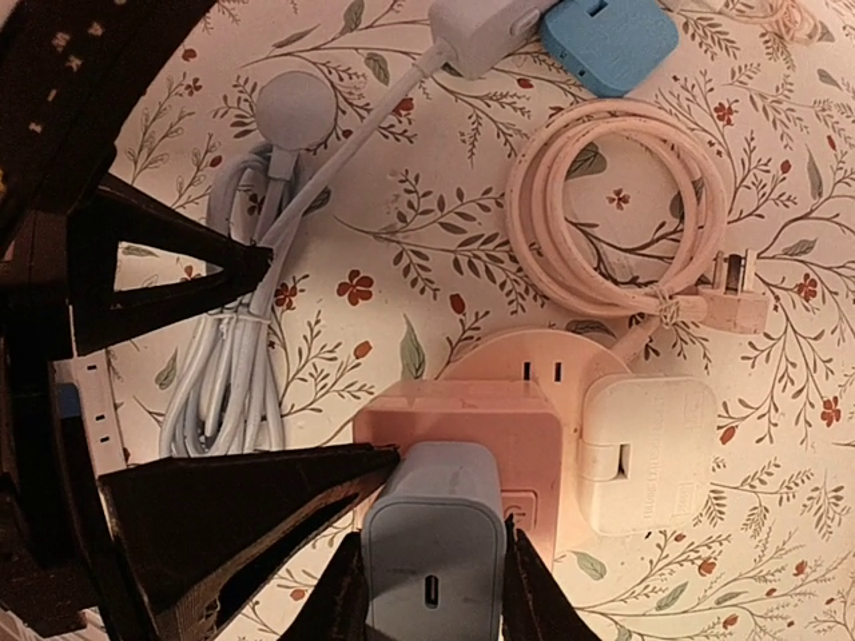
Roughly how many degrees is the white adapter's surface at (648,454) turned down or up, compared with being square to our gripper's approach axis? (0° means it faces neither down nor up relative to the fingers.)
25° up
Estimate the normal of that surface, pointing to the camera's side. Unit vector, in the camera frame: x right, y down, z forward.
(-0.12, 0.01, -0.99)
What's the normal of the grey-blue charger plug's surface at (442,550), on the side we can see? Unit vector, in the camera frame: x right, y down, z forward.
(-0.09, 0.00, -1.00)
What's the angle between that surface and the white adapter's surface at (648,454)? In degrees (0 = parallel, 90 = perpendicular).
2°
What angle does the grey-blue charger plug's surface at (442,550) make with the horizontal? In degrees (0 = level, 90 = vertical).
1°
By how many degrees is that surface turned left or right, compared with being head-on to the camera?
4° left
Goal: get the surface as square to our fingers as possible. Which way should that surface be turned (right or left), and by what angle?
turn it 5° right
